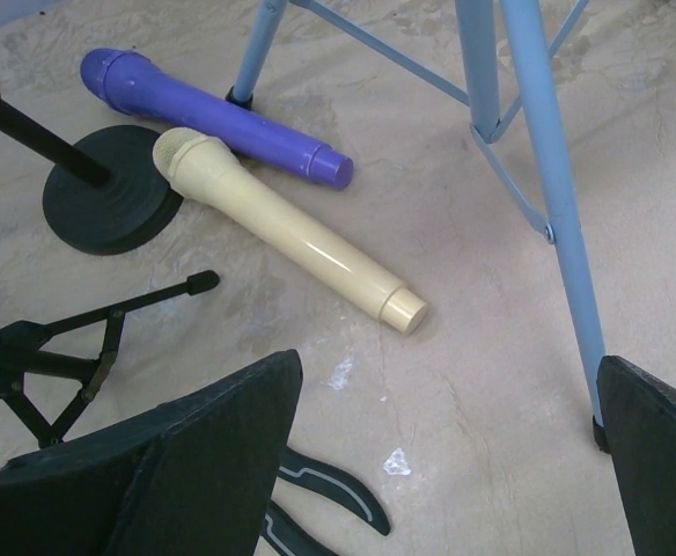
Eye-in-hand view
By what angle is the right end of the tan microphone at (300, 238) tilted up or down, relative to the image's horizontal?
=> Down by 35°.
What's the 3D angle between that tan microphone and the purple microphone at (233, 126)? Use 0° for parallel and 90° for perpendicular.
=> 10°.
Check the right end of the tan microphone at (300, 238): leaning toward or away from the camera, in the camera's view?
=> Toward.
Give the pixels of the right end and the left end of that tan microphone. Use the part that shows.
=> (419, 322) and (159, 138)
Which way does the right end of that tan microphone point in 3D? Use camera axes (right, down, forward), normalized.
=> (0.75, 0.55, -0.38)
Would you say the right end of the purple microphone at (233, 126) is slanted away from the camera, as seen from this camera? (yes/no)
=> No.
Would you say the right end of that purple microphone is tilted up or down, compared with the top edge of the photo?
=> Down.
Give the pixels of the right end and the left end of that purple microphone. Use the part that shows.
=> (352, 176) and (81, 61)
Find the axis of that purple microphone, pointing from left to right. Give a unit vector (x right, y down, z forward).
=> (0.84, 0.40, -0.38)
